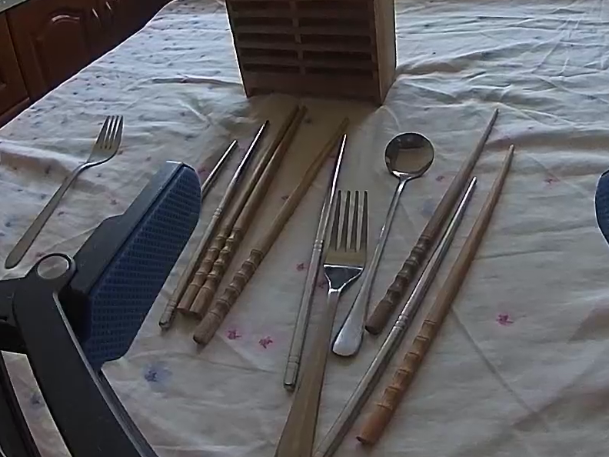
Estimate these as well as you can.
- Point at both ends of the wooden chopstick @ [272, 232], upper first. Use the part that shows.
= [347, 119] and [197, 343]
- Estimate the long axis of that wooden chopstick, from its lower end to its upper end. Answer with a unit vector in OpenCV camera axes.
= x=0.40, y=-0.67, z=0.63
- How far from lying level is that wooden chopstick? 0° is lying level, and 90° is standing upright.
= 0°
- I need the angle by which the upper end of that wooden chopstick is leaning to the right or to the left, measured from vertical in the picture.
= Right by 34°
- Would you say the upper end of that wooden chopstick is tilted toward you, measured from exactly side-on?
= Nope
